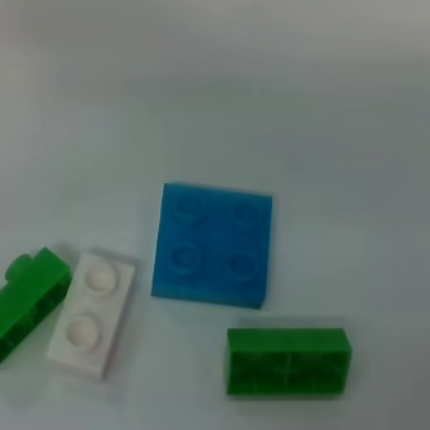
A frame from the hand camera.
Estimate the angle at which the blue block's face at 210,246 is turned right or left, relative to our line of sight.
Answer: 5 deg right
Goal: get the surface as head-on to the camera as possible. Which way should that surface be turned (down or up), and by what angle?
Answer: Turn it 22 deg down
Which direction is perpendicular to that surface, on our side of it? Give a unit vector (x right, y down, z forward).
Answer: x=0.09, y=-0.41, z=-0.91
